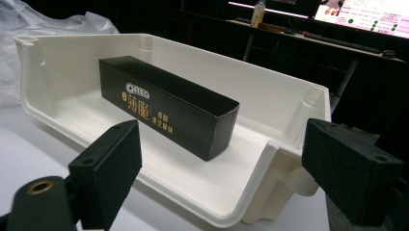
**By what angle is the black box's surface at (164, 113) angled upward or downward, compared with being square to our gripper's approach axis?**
Down by 6 deg.

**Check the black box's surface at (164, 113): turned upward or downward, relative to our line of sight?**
Down.

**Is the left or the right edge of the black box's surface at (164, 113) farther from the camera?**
Left.

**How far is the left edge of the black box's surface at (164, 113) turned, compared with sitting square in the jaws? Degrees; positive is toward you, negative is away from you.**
-35

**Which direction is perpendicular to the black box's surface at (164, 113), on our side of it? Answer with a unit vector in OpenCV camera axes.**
x=-0.58, y=0.33, z=-0.75

